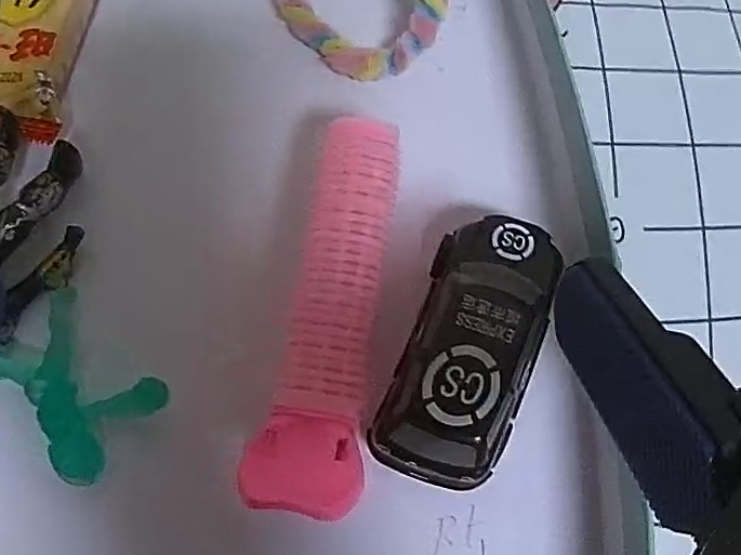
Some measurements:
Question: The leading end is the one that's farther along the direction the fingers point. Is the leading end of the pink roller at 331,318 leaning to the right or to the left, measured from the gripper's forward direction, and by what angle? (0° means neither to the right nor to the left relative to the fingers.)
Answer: 14° to the right

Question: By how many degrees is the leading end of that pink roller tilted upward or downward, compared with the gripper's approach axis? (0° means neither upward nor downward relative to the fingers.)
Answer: 38° upward

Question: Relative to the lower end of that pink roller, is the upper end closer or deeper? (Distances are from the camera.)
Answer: deeper

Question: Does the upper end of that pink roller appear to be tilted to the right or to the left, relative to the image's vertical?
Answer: to the right

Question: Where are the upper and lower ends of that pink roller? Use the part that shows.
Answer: 362,118 and 294,515

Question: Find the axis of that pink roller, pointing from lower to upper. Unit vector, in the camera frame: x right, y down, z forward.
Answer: [0.12, -0.93, 0.34]

